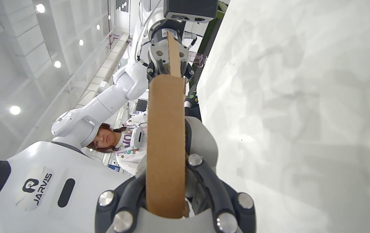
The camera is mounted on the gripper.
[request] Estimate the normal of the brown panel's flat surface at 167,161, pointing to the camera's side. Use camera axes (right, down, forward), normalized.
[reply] (0.15, -0.19, -0.97)
